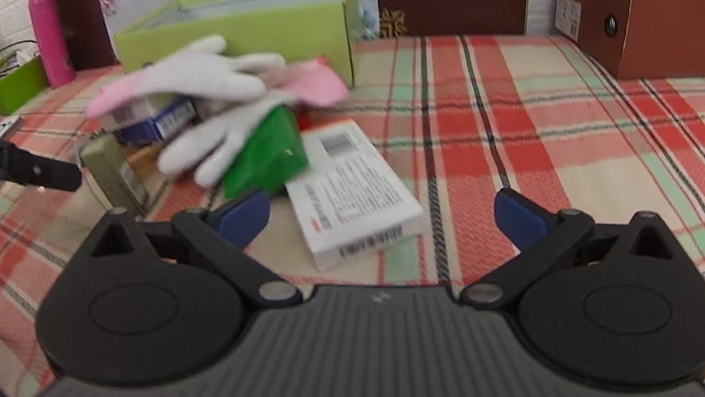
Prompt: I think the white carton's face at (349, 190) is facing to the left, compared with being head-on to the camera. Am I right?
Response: Yes

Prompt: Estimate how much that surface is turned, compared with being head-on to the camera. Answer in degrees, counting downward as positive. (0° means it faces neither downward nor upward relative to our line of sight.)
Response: -46

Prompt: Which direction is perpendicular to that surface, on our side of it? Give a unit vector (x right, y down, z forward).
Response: x=-0.11, y=-0.70, z=-0.70

